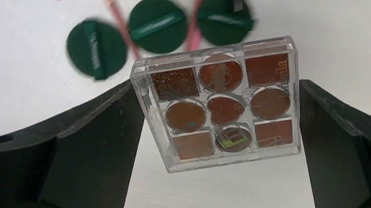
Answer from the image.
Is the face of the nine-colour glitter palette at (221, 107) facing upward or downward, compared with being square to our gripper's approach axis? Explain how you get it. Normal (right, down, forward): x=-0.07, y=0.61, z=-0.79
Fingers: x=0.09, y=-0.87, z=0.48
Result: Up
